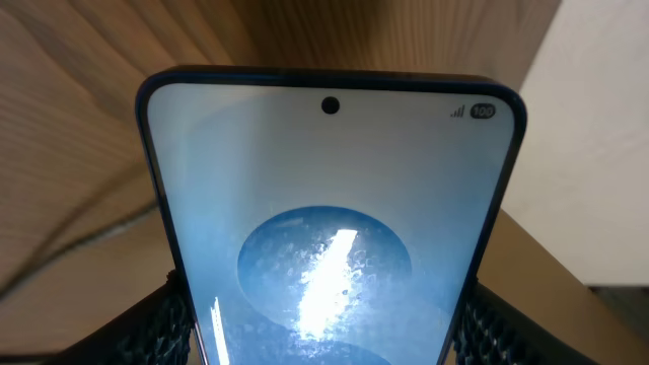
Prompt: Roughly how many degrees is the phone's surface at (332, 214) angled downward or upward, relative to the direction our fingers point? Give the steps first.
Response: Normal (right, down, forward): [-0.04, 0.46, -0.89]
Fingers: [0.01, -0.44, 0.90]
Result: 1° down

